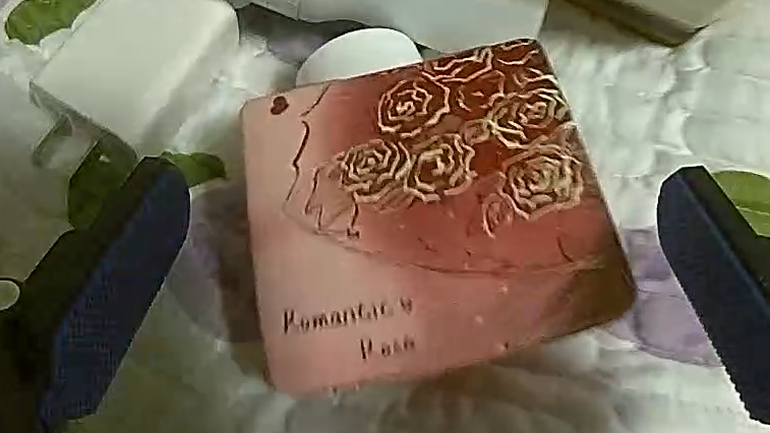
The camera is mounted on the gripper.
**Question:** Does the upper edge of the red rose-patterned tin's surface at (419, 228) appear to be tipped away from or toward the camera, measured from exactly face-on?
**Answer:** Away from the camera

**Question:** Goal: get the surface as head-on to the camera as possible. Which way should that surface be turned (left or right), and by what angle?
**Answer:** Turn it right by 2 degrees

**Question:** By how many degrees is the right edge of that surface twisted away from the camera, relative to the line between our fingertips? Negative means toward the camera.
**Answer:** -2

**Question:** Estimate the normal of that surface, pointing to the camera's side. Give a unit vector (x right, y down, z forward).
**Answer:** (-0.09, -0.32, -0.94)

